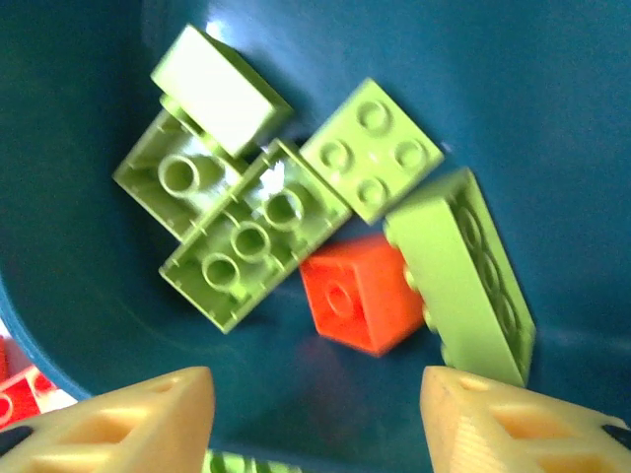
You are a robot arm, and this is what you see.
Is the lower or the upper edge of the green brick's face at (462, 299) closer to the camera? upper
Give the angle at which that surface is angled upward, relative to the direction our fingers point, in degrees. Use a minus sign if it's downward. -1
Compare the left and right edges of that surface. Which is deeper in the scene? left
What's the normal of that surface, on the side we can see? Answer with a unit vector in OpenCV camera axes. [-0.48, 0.39, -0.79]
